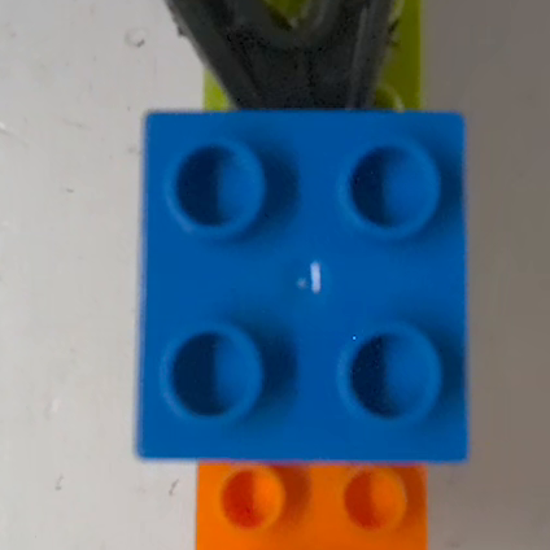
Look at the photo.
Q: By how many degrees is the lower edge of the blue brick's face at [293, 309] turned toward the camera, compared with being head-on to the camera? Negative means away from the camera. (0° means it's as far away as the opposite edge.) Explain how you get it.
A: Normal (right, down, forward): x=-0.02, y=-0.06, z=-1.00
Result: 1
